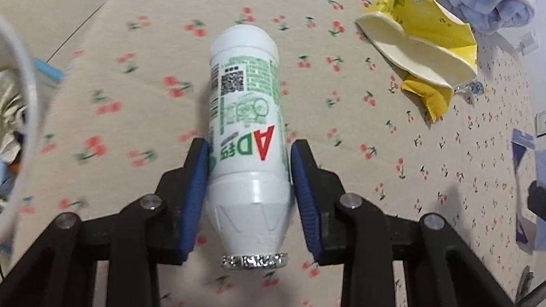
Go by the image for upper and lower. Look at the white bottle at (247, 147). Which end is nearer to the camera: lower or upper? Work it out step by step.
Ends: upper (243, 24); lower (252, 269)
Axis, lower to upper (right, down, forward): x=-0.08, y=-0.94, z=0.32
Result: the lower end
